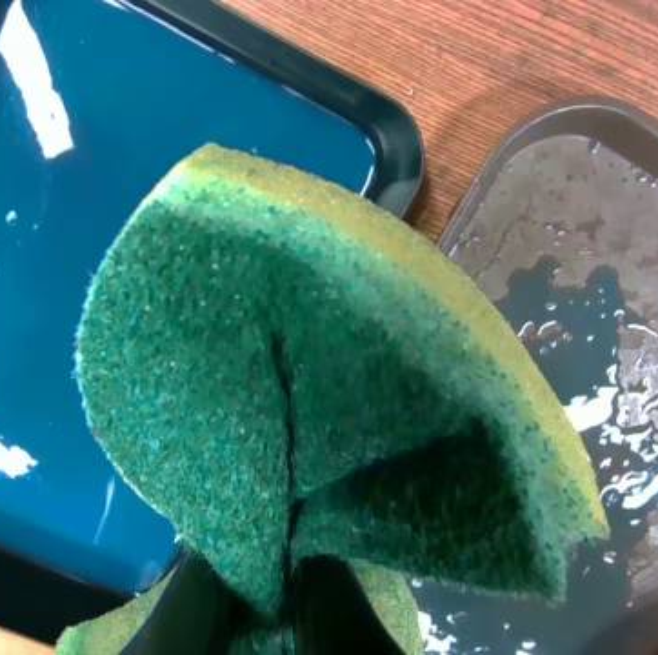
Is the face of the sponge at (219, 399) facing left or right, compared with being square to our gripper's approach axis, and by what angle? Left by 3 degrees
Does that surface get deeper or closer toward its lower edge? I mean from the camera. Deeper
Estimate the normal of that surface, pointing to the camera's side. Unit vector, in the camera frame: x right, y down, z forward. (0.06, 0.08, -1.00)
